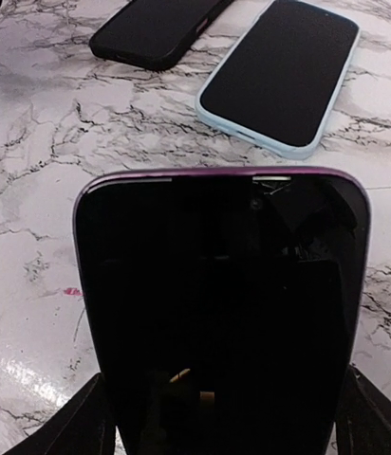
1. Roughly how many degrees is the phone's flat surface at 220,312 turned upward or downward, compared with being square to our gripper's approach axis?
up by 12°
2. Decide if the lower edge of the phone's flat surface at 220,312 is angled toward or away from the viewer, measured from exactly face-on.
away
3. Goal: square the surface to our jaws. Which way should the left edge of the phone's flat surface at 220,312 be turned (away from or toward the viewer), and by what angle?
turn it away from the viewer by 1°
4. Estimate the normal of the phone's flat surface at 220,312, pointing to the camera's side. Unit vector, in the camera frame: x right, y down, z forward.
x=-0.05, y=0.25, z=-0.97
